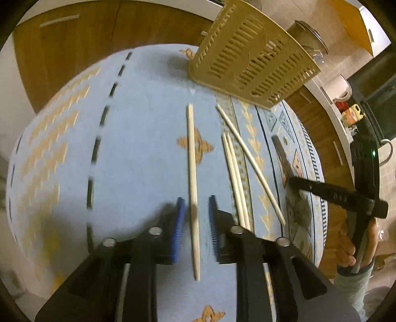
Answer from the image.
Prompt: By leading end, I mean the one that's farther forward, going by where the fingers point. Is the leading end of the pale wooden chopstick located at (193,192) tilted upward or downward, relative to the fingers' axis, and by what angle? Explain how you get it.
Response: Ends: upper (189,103); lower (198,281)
Axis, lower to upper (right, down, forward): x=-0.05, y=-0.93, z=0.37
Fingers: x=-0.01, y=-0.24, z=0.97
Result: up by 54 degrees

